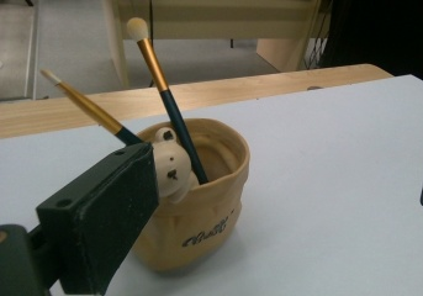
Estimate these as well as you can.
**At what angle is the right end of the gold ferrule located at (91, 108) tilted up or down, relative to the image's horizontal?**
Down by 39 deg

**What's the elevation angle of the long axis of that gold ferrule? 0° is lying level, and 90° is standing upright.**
45 deg

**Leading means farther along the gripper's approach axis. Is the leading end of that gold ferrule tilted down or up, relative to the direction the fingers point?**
Down

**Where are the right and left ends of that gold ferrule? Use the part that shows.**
(118, 131) and (59, 83)

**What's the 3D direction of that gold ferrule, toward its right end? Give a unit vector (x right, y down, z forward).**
x=0.66, y=0.65, z=0.38

